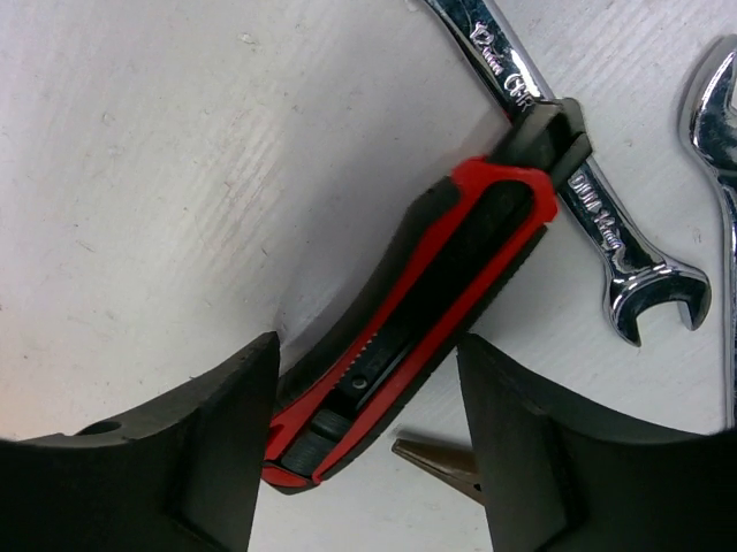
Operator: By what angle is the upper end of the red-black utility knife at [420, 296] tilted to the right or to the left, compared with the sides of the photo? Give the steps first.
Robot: Ends: upper [576, 102]; lower [269, 483]
Result: Right by 39°.
